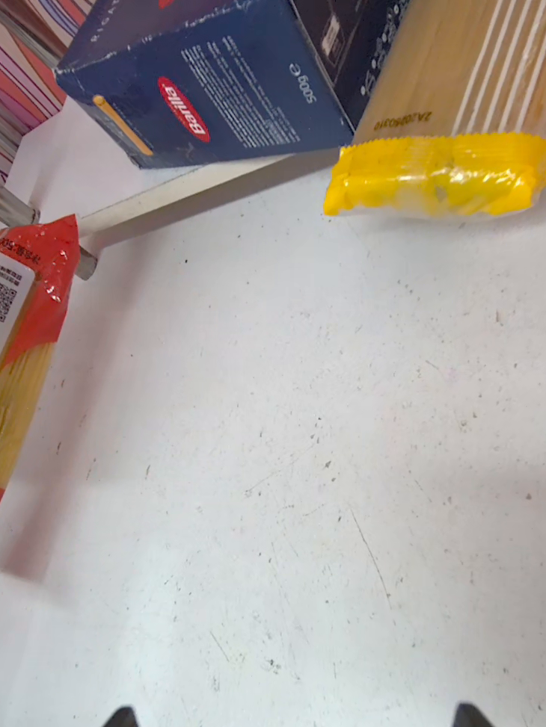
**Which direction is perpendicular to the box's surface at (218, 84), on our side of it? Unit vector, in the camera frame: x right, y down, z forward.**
(-0.42, 0.85, -0.30)

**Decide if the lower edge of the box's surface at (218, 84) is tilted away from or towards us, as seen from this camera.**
Away from us.

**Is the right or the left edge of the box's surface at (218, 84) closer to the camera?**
The right edge.

